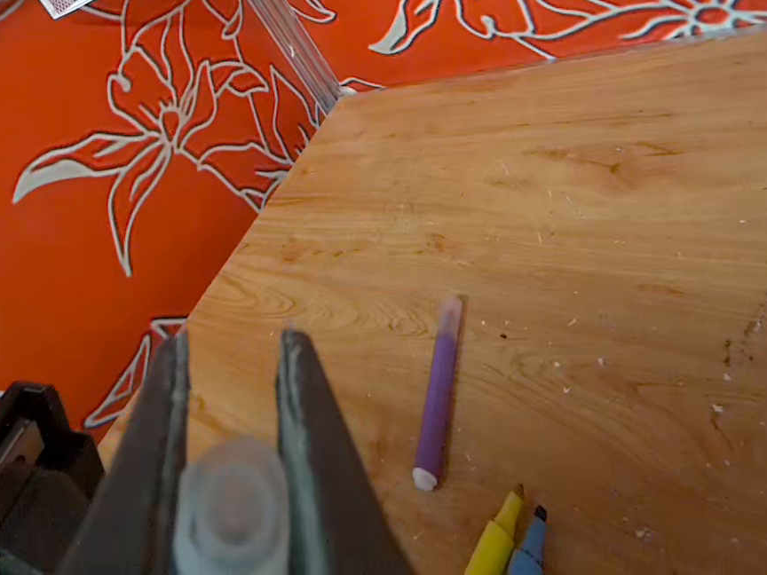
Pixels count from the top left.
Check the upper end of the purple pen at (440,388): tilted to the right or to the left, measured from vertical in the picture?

right

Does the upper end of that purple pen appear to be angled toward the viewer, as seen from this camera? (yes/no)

no

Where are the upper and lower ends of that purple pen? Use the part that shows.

(453,295) and (425,491)

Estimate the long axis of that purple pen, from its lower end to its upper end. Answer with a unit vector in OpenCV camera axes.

x=0.24, y=-0.75, z=0.61

